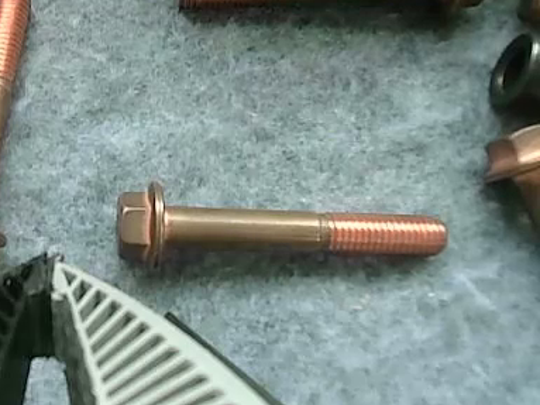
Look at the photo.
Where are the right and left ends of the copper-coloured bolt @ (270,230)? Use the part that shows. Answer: (446,238) and (117,223)
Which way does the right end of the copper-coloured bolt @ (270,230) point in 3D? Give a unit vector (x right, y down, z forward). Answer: x=0.94, y=0.04, z=0.33
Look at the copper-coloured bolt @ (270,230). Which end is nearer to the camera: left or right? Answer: Left.
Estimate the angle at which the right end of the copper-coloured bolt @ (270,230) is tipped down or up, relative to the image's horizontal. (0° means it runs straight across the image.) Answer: 3 degrees down.
